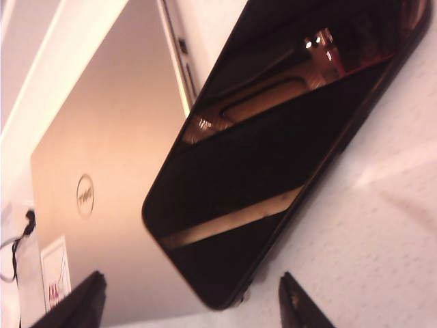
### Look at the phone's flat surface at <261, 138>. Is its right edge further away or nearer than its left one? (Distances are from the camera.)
Nearer.

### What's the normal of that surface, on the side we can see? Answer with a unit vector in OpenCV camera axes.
[-0.57, -0.10, -0.81]

